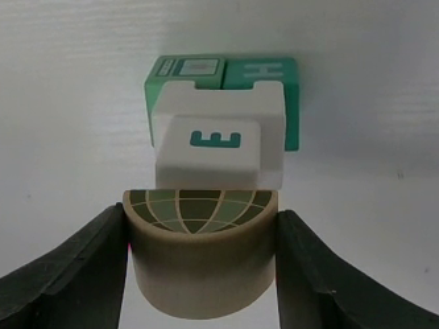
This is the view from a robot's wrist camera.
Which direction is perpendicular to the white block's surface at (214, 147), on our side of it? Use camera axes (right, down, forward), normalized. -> x=0.01, y=-0.81, z=-0.59
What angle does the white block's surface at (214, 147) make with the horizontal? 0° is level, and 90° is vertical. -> 85°
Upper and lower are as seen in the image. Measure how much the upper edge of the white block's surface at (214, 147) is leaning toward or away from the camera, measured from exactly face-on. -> away by 56°
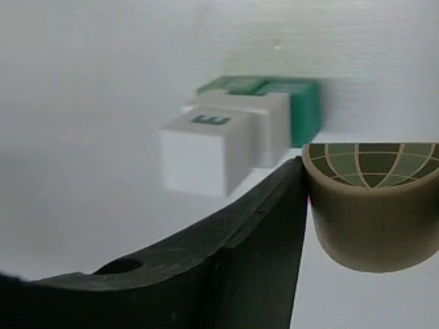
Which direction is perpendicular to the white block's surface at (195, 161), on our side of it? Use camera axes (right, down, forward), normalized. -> x=-0.44, y=0.35, z=-0.83
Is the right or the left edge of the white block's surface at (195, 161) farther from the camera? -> left
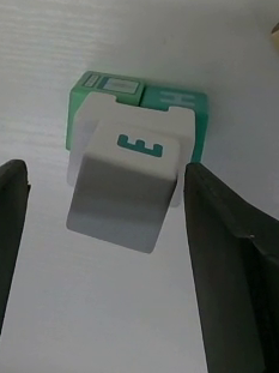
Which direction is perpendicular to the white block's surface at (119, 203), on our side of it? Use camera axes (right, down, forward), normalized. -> x=-0.10, y=0.23, z=-0.97
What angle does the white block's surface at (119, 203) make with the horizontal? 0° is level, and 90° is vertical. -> 16°
